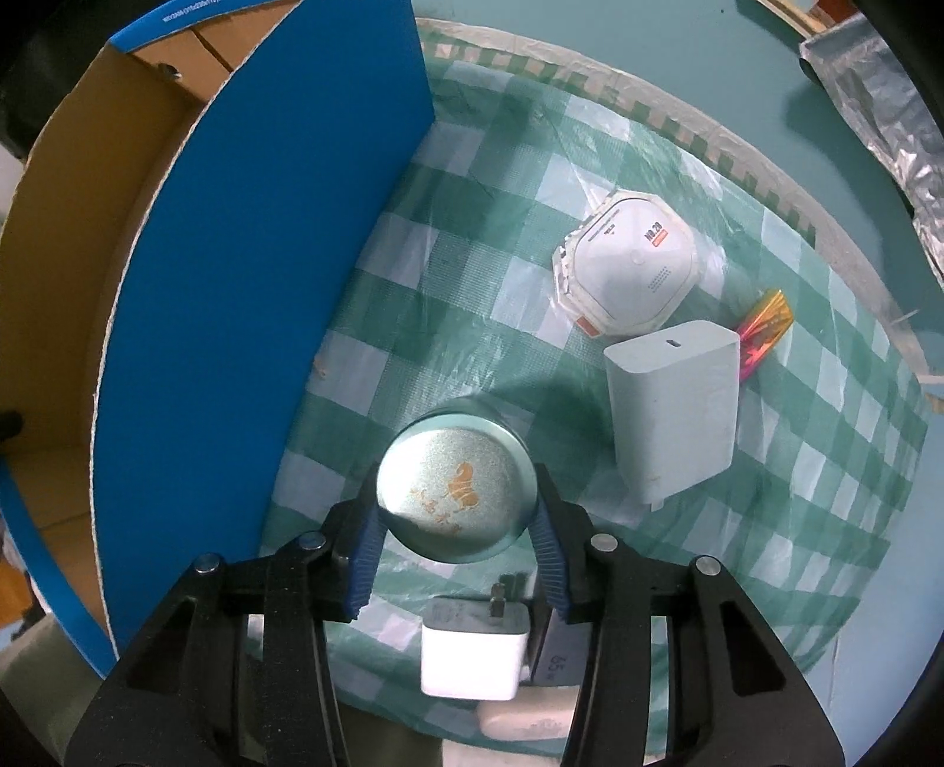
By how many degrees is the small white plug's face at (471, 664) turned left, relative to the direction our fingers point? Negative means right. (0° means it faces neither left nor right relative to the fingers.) 7
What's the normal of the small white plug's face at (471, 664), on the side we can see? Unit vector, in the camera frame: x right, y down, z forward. (-0.07, 0.01, -1.00)
